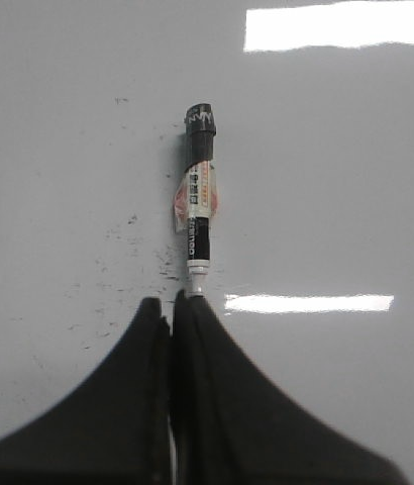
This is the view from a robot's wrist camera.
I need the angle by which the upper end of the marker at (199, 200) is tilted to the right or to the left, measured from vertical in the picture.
Right by 1°
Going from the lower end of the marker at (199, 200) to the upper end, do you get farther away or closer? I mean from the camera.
Farther away
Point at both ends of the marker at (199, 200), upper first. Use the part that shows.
(201, 103) and (198, 295)
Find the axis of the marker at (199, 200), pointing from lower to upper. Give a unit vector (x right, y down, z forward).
x=0.01, y=-0.99, z=0.16
